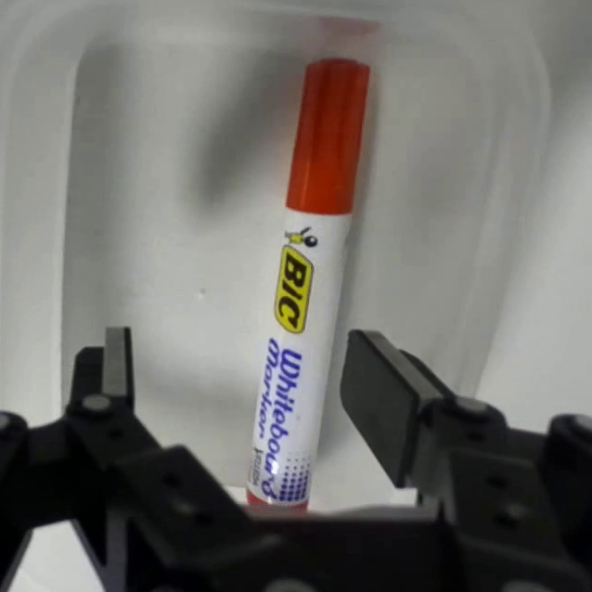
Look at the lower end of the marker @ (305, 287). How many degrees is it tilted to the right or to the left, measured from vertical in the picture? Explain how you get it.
Ends: lower (271, 508); upper (339, 60)
Result: Left by 9 degrees.
